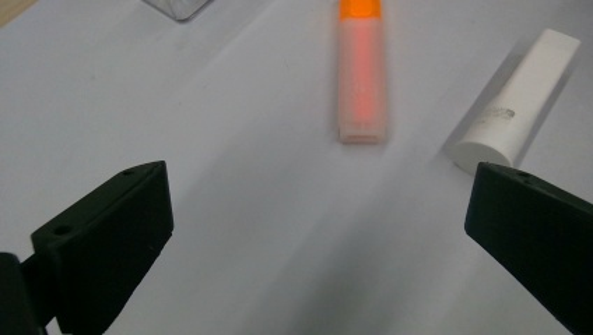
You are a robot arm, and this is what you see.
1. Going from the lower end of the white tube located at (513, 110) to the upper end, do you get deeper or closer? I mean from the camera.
Deeper.
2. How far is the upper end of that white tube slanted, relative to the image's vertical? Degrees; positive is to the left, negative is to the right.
-34
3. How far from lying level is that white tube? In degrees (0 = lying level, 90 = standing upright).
2°.
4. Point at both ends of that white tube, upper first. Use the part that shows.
(566, 34) and (471, 173)
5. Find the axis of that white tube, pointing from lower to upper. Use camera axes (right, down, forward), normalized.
(0.64, -0.72, 0.26)
